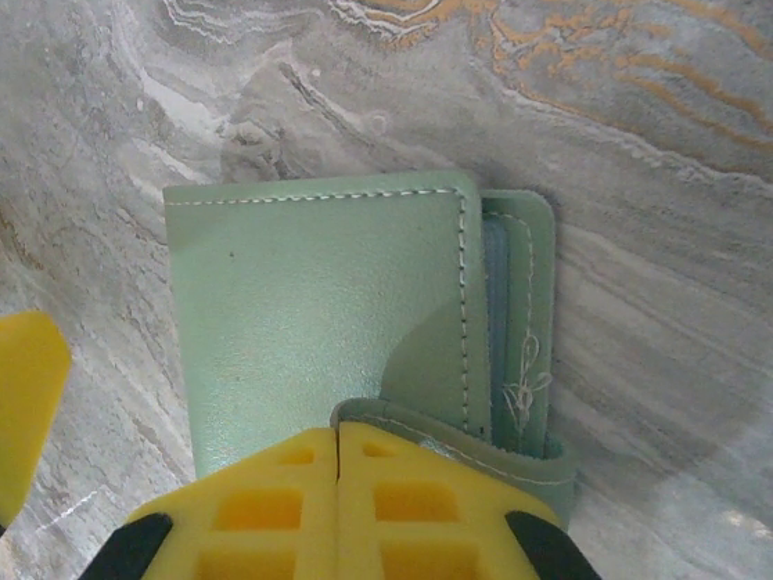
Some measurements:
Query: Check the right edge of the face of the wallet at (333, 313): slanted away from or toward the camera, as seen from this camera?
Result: Toward.
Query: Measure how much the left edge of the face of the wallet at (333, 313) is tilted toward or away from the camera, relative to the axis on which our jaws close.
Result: 27° away.
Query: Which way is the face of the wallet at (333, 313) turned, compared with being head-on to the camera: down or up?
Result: Down.
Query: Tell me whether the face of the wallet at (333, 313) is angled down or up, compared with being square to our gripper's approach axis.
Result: Up.
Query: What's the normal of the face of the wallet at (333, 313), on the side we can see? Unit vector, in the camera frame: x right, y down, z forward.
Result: x=-0.36, y=0.22, z=-0.90
